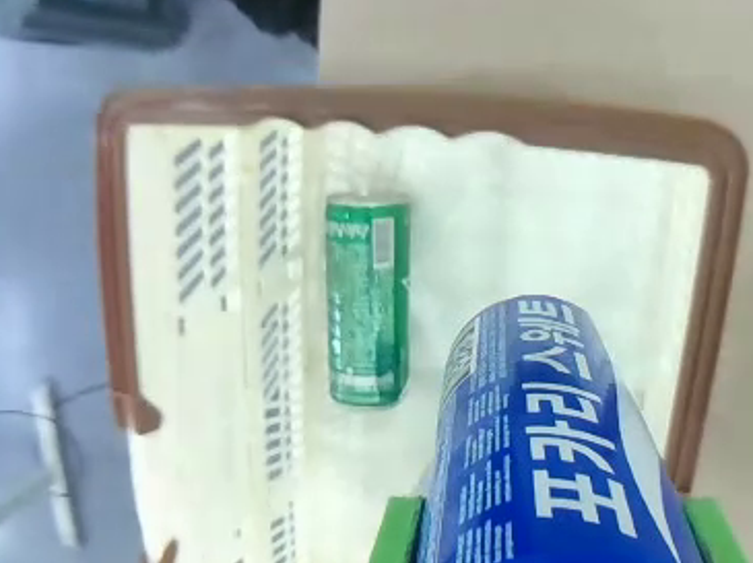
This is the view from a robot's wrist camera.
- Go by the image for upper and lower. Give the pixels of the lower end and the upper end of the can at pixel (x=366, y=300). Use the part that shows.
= (x=369, y=405) and (x=366, y=194)
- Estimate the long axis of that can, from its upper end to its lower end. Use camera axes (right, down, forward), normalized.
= [0.01, 0.97, 0.23]
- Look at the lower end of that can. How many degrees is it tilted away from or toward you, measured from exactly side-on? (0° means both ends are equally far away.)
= Away by 15°.
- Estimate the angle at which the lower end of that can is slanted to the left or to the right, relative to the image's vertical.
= Right by 1°.
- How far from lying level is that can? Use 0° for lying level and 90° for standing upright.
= 1°.
